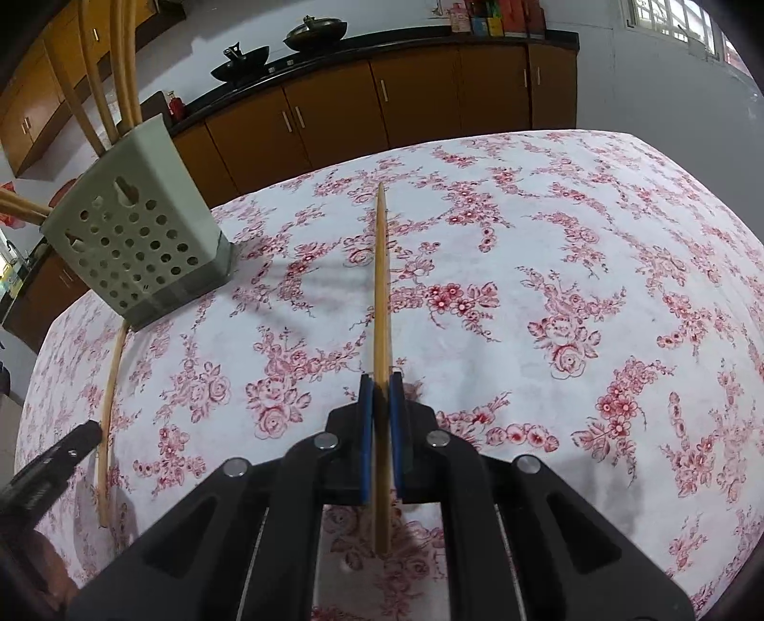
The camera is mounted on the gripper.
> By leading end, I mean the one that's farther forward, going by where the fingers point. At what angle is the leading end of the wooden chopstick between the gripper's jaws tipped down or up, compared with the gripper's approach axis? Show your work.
Ends: upper (381, 183); lower (382, 553)
Axis, lower to upper (right, down, forward): (0.00, -0.75, 0.67)
Fingers: (-0.01, -0.25, 0.97)
Result: 34 degrees up
